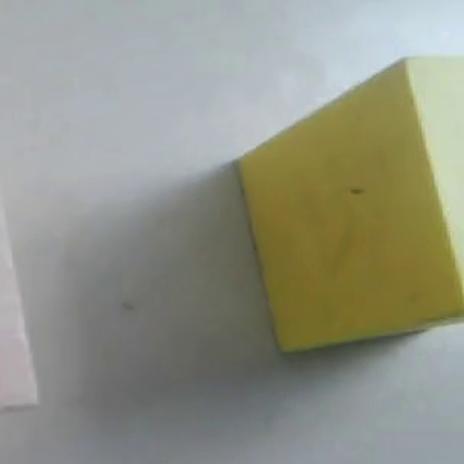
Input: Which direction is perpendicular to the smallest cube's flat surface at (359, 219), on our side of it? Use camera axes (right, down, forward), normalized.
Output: [-0.77, 0.03, -0.64]
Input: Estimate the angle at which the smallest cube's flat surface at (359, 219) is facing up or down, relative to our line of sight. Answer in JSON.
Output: {"direction": "down", "degrees": 2}
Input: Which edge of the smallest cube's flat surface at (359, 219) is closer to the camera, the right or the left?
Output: Right
